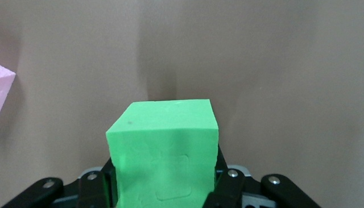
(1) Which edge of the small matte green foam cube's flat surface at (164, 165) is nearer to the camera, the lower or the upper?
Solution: upper
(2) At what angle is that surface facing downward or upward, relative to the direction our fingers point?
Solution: down by 3 degrees
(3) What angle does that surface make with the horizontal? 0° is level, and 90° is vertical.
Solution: 2 degrees
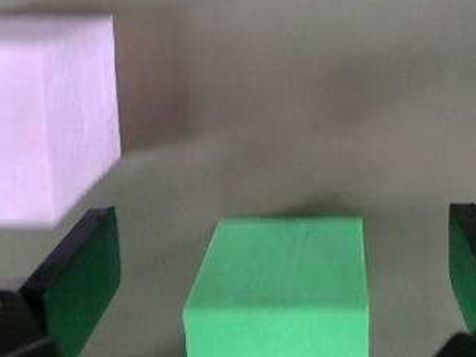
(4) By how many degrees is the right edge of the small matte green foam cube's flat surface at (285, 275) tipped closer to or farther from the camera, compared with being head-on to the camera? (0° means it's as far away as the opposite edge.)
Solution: closer by 5 degrees
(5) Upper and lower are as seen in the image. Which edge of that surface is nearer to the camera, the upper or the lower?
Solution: lower
